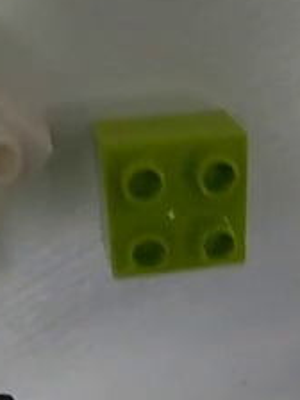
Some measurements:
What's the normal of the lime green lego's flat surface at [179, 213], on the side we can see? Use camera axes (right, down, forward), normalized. x=0.15, y=0.30, z=-0.94
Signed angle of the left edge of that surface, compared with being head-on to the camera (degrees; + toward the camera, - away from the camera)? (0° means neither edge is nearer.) 11
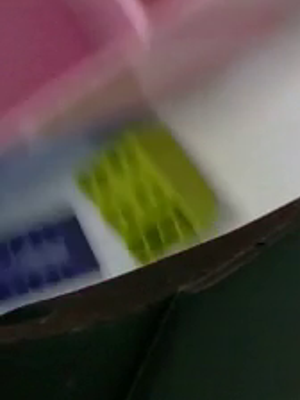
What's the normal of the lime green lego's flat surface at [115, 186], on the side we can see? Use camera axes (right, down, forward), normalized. x=-0.57, y=0.28, z=-0.77
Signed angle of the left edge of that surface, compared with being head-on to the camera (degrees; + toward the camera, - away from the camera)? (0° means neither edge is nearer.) -39
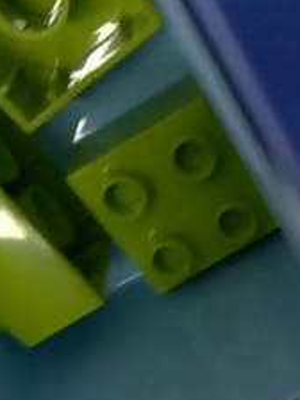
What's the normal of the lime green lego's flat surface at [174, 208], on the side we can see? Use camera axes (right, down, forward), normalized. x=-0.02, y=0.39, z=-0.92
